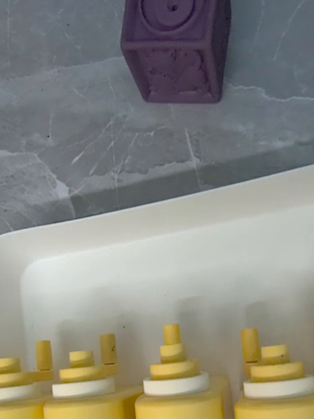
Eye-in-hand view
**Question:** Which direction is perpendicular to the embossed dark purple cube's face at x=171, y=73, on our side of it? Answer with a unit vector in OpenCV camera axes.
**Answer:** [-0.15, 0.94, -0.30]

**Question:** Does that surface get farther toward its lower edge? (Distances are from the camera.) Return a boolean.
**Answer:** true

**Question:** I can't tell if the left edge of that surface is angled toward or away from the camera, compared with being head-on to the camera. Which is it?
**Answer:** away from the camera

